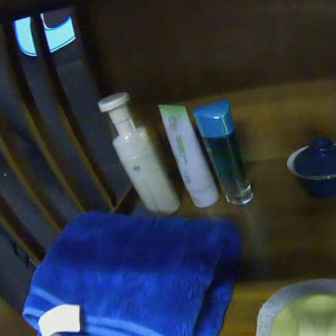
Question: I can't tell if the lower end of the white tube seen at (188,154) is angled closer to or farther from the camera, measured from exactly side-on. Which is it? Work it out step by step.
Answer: Ends: lower (209,205); upper (169,102)
Axis, upper to lower (right, down, forward): (0.36, 0.85, 0.38)
Result: farther from the camera

